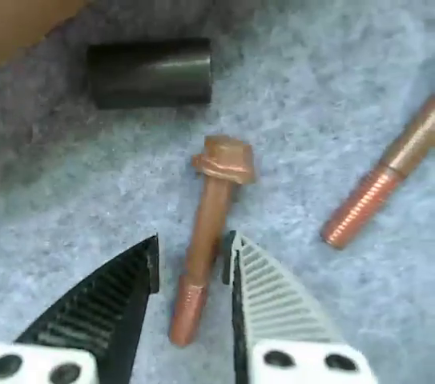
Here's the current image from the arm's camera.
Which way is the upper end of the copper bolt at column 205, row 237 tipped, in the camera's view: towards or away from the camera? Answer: towards
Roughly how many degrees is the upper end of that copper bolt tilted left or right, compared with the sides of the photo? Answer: right by 15°
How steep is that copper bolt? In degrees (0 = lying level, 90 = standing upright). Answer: 5°
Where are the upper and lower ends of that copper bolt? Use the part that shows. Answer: column 232, row 137 and column 177, row 345
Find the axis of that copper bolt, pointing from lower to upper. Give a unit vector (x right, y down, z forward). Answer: x=0.23, y=-0.90, z=-0.37
